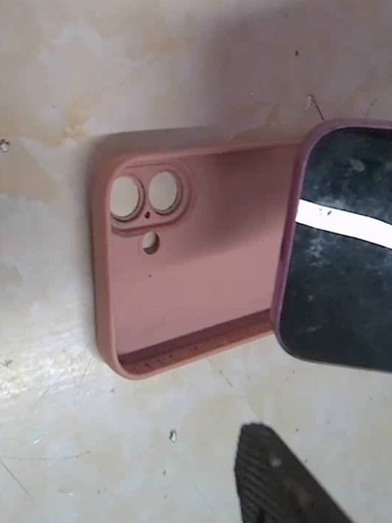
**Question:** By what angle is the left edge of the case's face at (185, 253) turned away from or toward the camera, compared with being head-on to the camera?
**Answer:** 40° toward the camera

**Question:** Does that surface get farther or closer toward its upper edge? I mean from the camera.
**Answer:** closer

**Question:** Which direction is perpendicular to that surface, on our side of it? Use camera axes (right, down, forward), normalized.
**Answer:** x=0.65, y=0.15, z=-0.75

